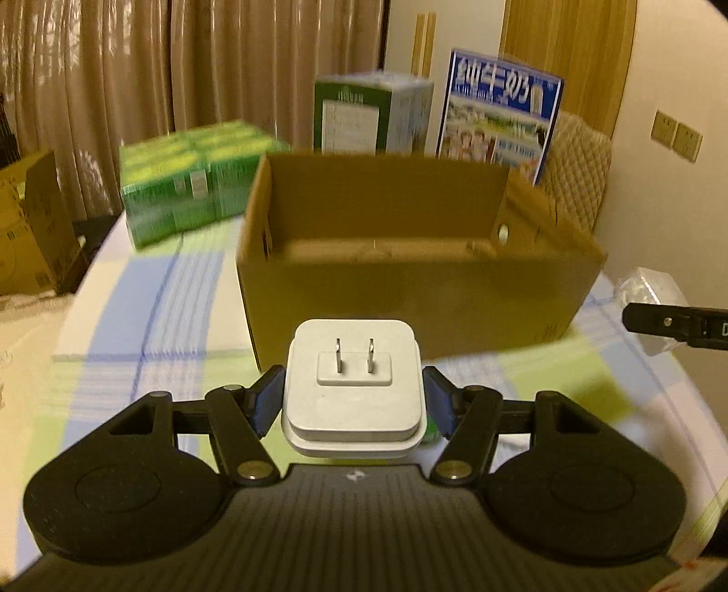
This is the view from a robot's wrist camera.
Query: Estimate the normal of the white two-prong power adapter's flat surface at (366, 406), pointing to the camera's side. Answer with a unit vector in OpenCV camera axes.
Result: (0.02, -0.71, -0.71)
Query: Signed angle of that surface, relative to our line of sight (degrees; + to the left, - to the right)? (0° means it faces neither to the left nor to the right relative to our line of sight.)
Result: -2
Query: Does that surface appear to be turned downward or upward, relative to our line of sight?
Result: upward
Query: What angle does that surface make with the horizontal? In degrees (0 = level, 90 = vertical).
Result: 5 degrees
